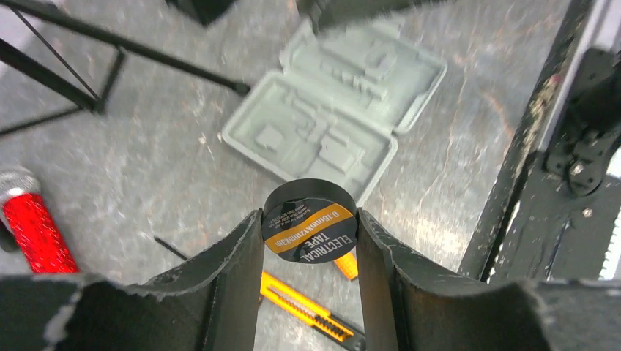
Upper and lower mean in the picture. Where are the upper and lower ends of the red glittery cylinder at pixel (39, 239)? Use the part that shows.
(15, 196) and (62, 279)

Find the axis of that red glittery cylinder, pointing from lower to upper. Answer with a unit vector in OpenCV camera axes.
x=-0.58, y=-0.81, z=0.14

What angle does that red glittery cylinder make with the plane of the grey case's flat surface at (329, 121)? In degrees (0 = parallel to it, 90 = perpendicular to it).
7 deg.

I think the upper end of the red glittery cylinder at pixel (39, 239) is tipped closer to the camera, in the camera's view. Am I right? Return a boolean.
False

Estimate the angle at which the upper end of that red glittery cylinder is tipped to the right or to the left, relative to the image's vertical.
30 deg left.

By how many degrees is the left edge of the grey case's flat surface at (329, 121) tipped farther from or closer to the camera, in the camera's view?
0 deg.

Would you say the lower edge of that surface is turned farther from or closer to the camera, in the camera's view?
Closer.

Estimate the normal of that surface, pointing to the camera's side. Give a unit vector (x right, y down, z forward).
x=-0.06, y=-0.27, z=-0.96

